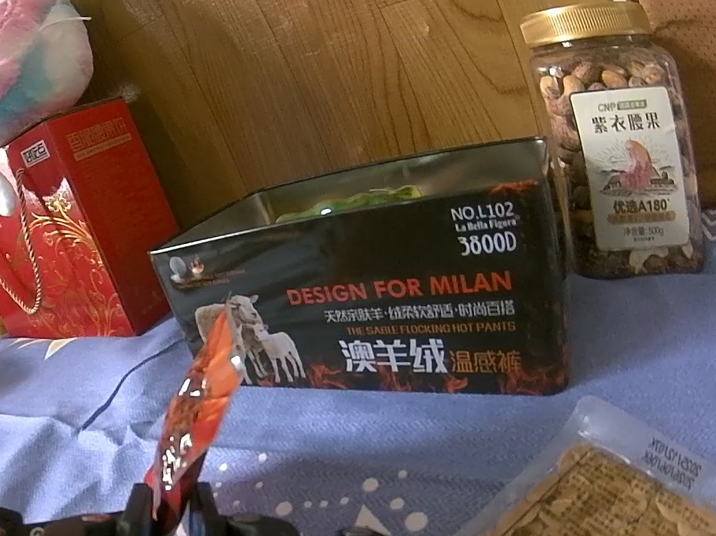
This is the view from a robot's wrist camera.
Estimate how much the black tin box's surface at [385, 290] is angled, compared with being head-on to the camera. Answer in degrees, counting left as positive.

20

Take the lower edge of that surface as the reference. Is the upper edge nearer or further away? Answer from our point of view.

nearer

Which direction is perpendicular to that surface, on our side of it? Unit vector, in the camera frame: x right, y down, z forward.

x=-0.36, y=0.37, z=-0.86

